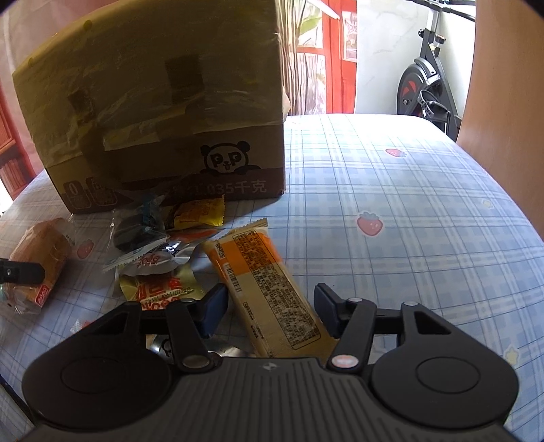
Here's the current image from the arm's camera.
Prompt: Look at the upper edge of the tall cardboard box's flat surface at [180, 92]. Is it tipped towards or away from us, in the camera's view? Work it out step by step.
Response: Normal (right, down, forward): [0.01, 0.68, -0.74]
Result: towards

